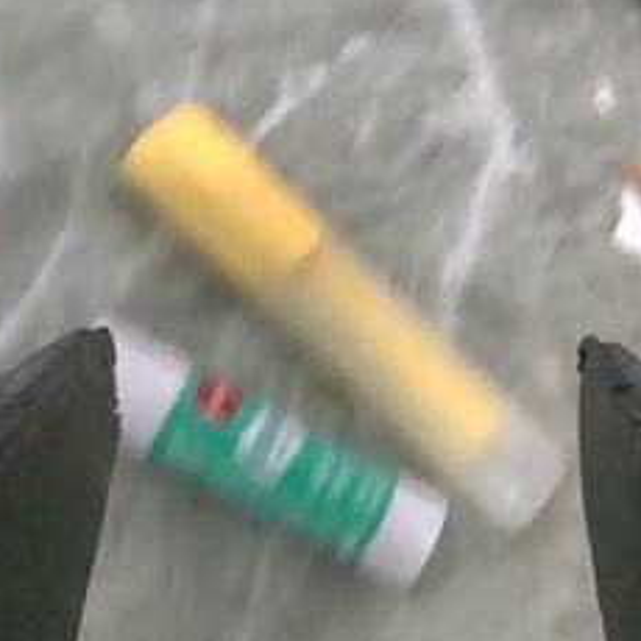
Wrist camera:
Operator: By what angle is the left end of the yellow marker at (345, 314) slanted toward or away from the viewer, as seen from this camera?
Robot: Toward the viewer by 2 degrees
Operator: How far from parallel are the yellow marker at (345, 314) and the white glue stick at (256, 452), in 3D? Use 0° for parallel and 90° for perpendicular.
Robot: 13 degrees
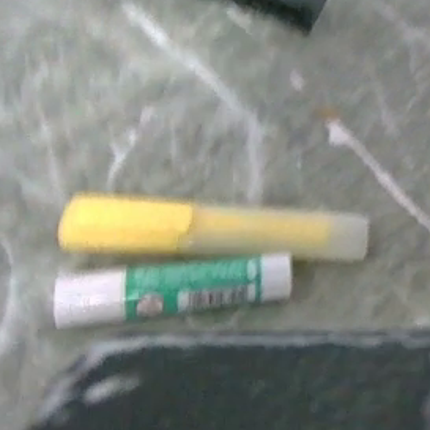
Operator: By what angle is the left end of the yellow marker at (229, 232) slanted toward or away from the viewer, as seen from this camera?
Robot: Away from the viewer by 1 degree
